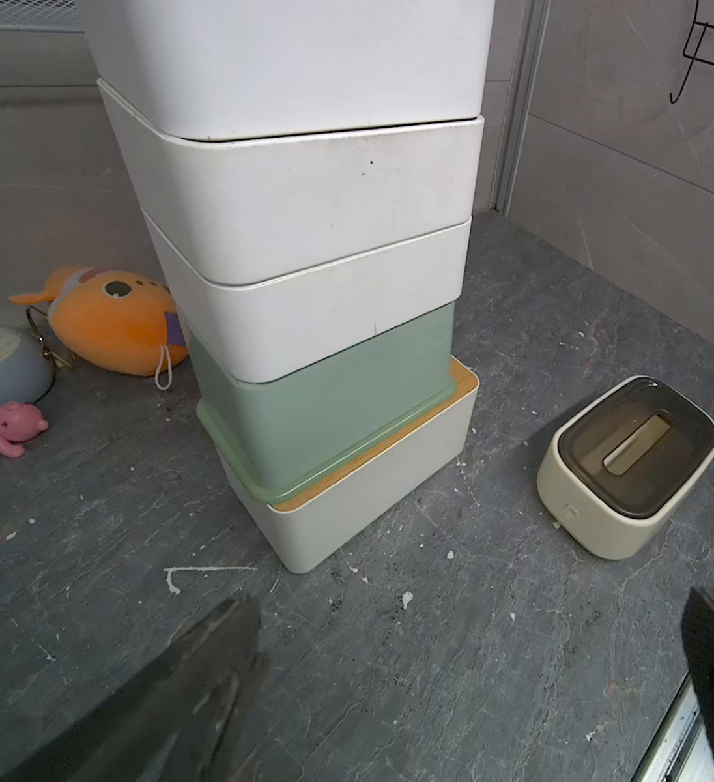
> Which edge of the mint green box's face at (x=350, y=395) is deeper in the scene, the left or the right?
Right
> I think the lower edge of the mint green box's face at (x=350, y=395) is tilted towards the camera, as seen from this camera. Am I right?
No
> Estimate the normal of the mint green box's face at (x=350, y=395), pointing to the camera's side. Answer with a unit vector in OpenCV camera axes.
(0.58, 0.54, -0.61)
